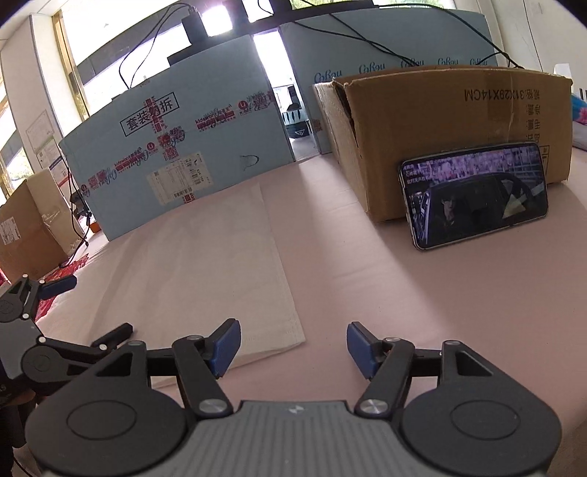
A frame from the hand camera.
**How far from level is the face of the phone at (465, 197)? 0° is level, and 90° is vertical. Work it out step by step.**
Normal (right, down, forward): (-0.12, 0.17, -0.98)
Up: (-0.29, -0.81, -0.51)
Result: 67°

